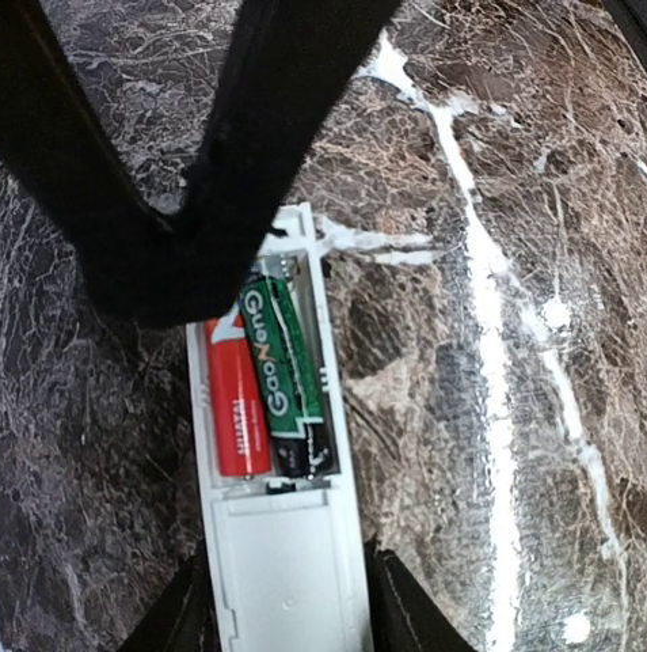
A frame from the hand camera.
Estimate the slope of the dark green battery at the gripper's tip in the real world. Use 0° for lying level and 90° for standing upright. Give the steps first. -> Ends: lower (308,477); upper (261,261)
Axis, upper to lower (right, down, forward): [0.23, 0.95, -0.23]
Up: [-0.01, -0.27, -0.96]
Result: 2°.
